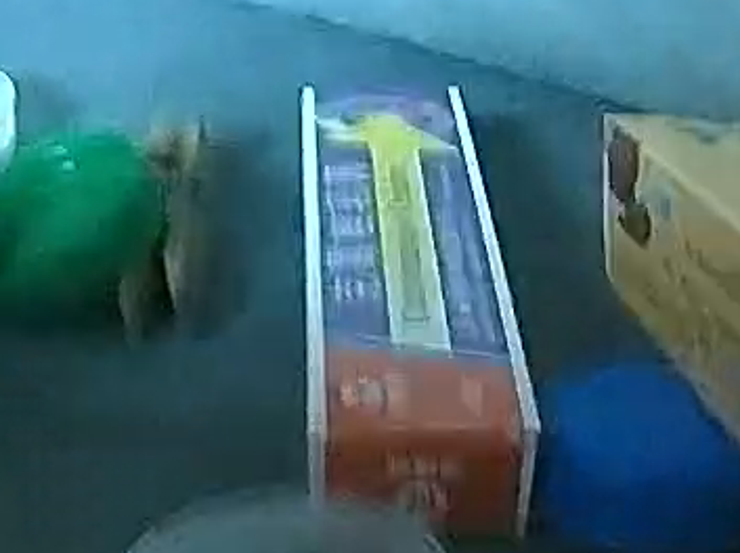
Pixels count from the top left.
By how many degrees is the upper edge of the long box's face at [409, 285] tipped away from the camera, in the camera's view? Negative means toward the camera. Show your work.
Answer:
Normal (right, down, forward): [-0.01, -0.87, -0.50]
Result: 60
